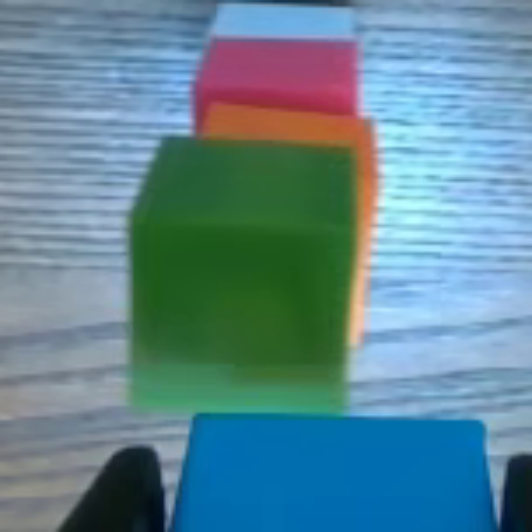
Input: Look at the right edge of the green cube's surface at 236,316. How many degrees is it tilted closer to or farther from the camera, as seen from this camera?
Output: closer to the camera by 7 degrees
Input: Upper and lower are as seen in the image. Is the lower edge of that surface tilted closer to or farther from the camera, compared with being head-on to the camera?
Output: farther from the camera
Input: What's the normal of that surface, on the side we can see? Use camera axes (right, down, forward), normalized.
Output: (-0.08, 0.37, -0.93)
